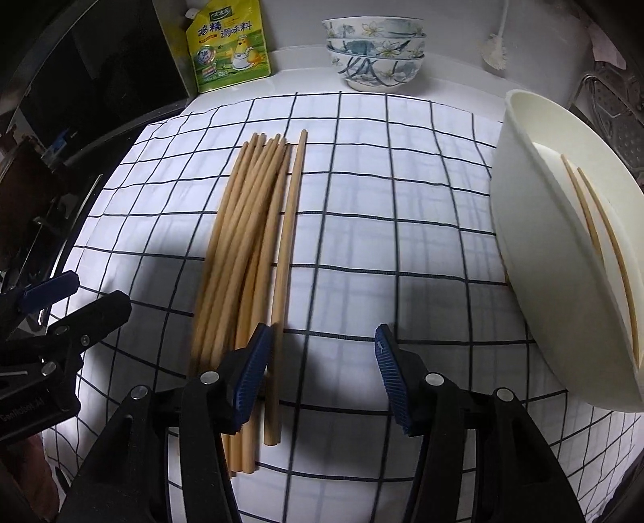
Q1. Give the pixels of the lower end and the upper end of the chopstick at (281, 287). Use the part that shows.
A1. (270, 445) and (304, 130)

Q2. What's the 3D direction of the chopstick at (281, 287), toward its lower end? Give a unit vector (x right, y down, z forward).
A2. (-0.04, 0.89, -0.45)

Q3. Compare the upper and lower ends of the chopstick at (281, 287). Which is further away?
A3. upper

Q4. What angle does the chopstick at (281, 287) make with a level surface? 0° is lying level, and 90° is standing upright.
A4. 0 degrees

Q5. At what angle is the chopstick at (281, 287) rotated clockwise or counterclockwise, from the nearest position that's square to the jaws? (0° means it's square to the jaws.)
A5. clockwise by 3 degrees

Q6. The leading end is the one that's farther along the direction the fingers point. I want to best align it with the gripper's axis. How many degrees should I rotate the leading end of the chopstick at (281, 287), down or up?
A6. turn it down by 51 degrees

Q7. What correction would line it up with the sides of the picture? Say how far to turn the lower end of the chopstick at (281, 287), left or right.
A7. turn it right by 6 degrees

